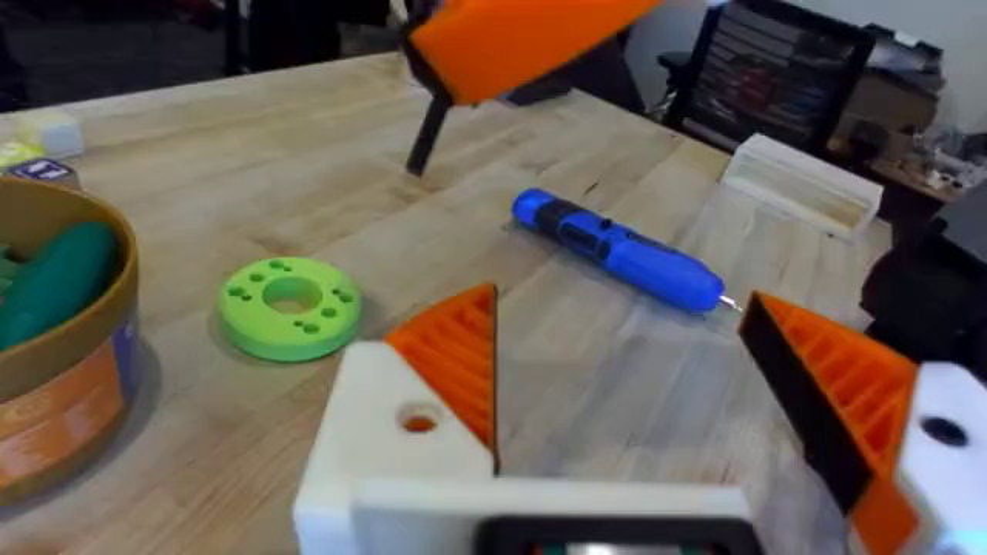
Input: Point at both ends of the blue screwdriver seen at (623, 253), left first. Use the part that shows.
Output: (516, 198) and (739, 312)
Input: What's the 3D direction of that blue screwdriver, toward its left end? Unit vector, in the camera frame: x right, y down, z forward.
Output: [-0.81, -0.47, 0.34]
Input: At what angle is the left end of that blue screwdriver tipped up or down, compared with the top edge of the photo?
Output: 27 degrees up
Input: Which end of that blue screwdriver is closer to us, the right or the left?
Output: right
